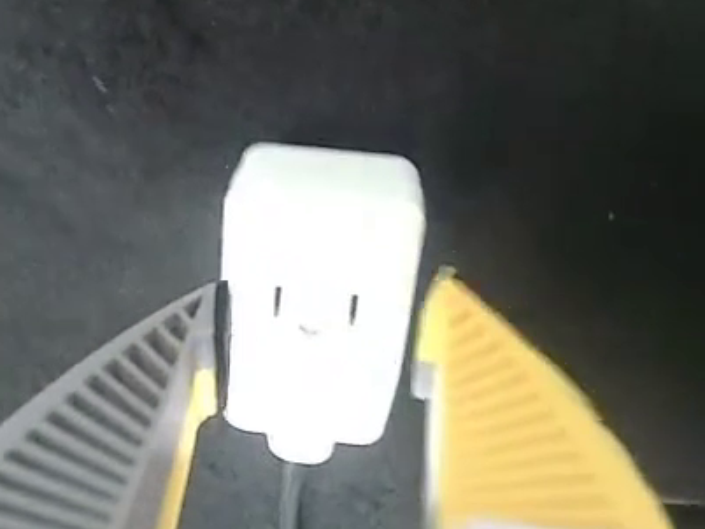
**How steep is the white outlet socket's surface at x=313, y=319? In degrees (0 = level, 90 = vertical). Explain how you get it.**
Normal (right, down, forward): [0.00, 0.43, -0.90]
Up: [-0.03, 0.36, -0.93]
Result: 5°

